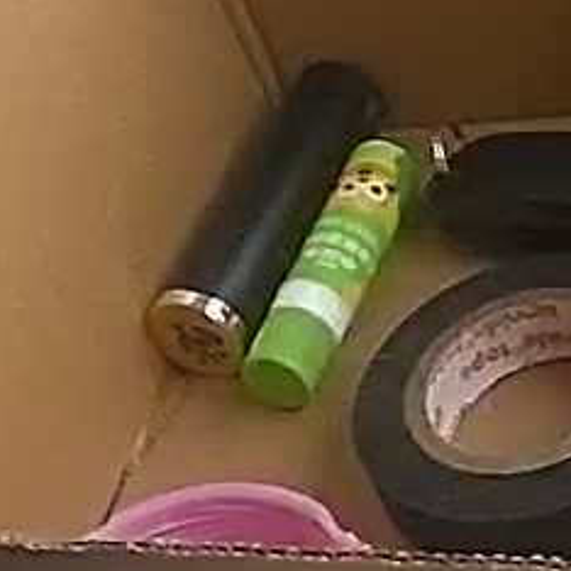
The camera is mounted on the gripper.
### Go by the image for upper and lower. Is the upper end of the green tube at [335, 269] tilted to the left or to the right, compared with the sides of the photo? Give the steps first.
Ends: upper [404, 135]; lower [265, 403]
Result: to the right

